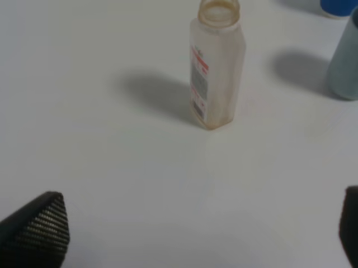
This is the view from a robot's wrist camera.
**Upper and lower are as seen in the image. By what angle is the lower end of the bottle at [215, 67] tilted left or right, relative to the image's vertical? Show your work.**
Ends: lower [212, 129]; upper [218, 0]
Result: Left by 3 deg

